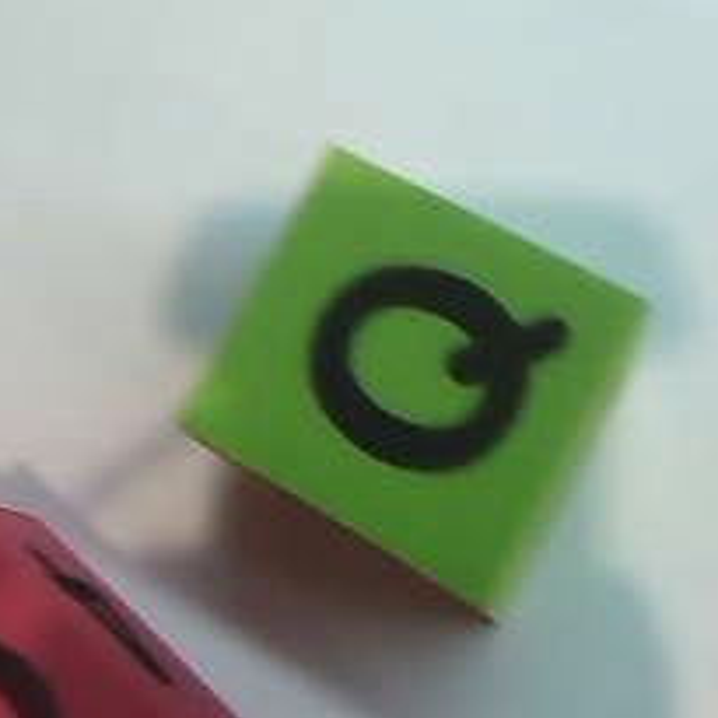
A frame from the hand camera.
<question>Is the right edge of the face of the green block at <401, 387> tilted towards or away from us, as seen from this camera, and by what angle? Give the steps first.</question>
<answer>Normal (right, down, forward): (-0.10, -0.16, -0.98)
Result: 4 degrees towards</answer>
